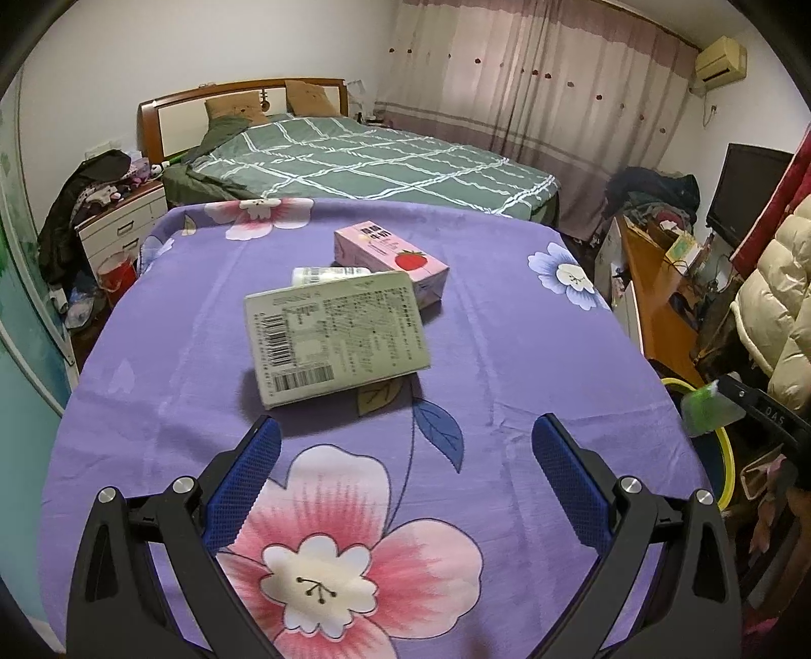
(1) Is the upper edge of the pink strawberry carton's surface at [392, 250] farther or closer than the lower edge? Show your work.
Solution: Normal (right, down, forward): (0.10, -0.72, -0.69)
Result: Farther
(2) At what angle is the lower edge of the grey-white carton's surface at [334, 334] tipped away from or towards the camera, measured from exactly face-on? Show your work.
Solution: Normal (right, down, forward): (0.35, -0.20, -0.91)
Result: 11 degrees towards
